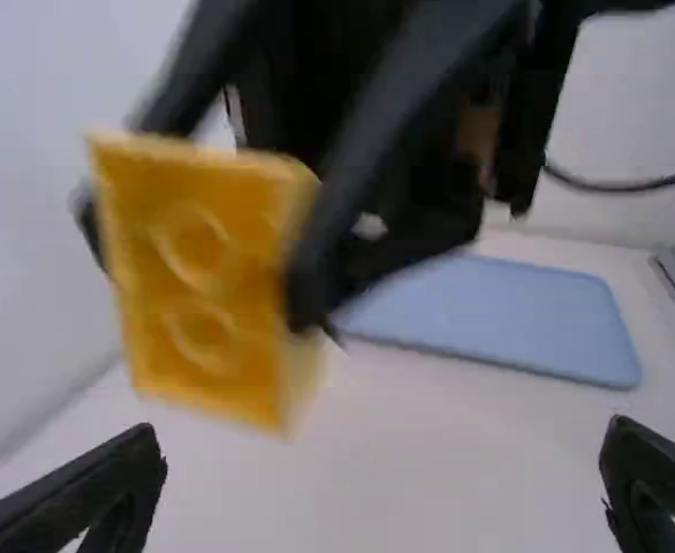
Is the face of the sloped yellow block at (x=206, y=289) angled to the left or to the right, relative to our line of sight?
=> to the left
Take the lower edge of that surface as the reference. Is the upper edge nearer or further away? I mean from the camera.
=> nearer
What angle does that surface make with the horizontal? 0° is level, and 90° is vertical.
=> 85°
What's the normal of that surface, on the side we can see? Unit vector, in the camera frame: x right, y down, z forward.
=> (-0.32, 0.37, -0.87)
